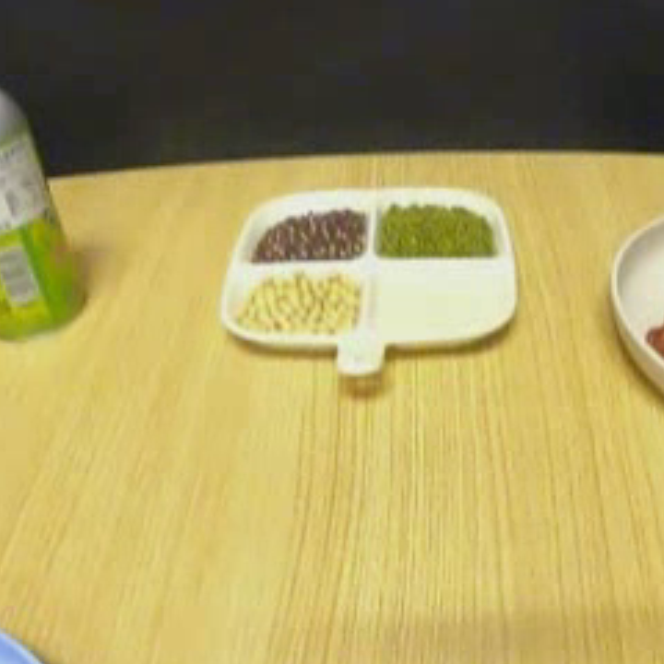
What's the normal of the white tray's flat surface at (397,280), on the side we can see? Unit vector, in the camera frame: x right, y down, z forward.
[-0.13, -0.78, -0.62]

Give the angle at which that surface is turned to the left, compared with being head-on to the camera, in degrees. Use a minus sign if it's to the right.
8

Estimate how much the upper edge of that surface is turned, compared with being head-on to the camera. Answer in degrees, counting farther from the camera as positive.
55

